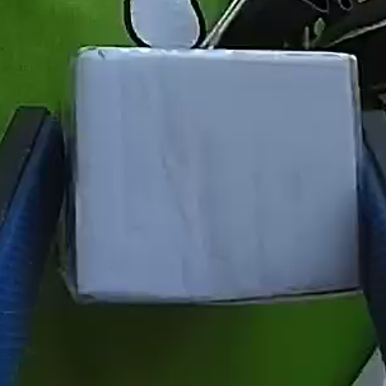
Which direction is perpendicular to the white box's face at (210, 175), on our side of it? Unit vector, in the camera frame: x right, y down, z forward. (0.13, 0.02, -0.99)
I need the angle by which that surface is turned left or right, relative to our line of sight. Right by 9 degrees
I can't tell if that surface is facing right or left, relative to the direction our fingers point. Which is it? Right
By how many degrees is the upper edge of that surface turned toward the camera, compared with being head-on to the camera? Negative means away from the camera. 0
